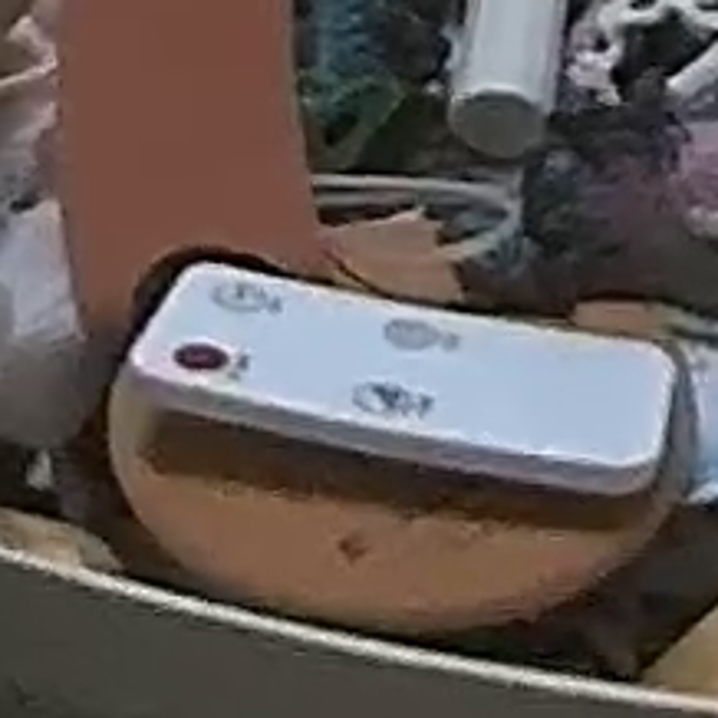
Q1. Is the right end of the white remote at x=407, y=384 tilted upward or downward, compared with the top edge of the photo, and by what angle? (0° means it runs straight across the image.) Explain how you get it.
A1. Ends: right x=680, y=435; left x=136, y=318
Result: 12 degrees downward

